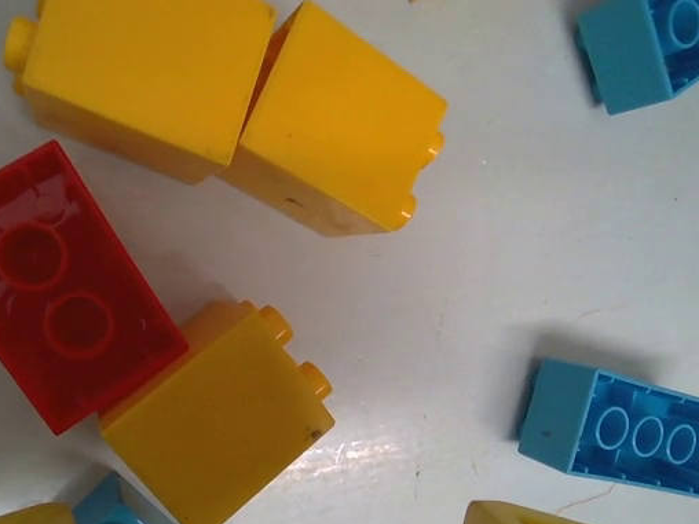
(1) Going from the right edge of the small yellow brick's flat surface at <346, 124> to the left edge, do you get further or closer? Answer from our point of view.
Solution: Closer
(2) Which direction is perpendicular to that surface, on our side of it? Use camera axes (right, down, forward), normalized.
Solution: x=0.47, y=0.02, z=-0.88
